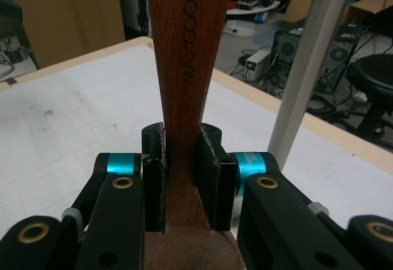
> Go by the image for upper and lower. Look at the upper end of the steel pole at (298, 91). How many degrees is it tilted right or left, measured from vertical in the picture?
18° right
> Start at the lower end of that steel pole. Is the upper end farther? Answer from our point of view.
nope
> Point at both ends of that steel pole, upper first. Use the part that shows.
(328, 0) and (273, 167)
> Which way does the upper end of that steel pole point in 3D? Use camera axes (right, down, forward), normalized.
[0.03, -0.77, -0.64]
